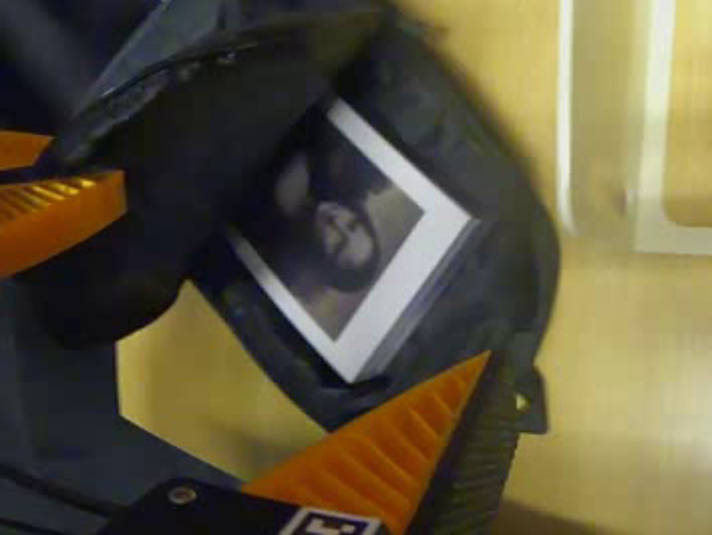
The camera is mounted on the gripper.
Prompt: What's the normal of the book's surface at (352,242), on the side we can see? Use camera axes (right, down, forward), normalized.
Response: [-0.62, 0.06, -0.78]

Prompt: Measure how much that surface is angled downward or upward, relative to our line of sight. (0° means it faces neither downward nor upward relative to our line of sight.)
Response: Down by 1°.

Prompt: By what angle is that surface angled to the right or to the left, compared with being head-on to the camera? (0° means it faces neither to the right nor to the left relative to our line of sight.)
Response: Left by 39°.

